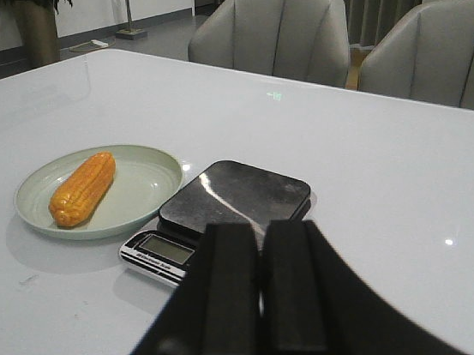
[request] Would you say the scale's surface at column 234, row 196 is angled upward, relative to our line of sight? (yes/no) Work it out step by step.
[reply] Normal (right, down, forward): (-0.01, -0.84, -0.54)
Result: Yes
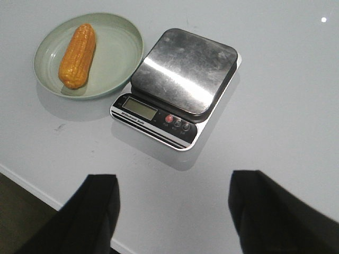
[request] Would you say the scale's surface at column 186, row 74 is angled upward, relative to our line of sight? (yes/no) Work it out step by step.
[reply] Normal (right, down, forward): (-0.08, -0.45, -0.89)
Result: Yes
